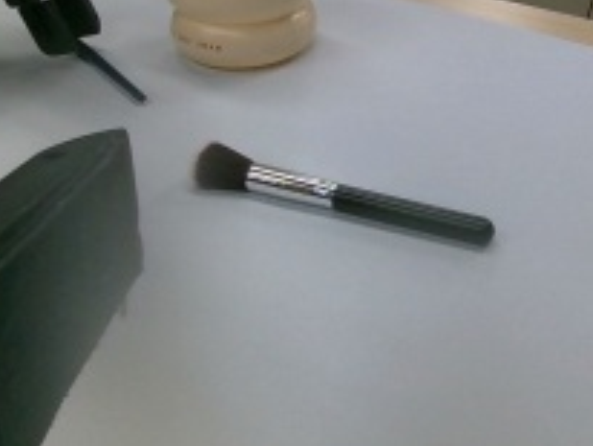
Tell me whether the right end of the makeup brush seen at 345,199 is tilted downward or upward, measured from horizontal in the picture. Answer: Downward.
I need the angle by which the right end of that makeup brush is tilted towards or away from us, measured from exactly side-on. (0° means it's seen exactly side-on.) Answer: Towards us by 19°.
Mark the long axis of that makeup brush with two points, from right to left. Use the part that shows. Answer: 492,235 and 196,162
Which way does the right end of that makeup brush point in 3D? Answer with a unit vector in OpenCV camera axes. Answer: (0.90, 0.24, -0.37)
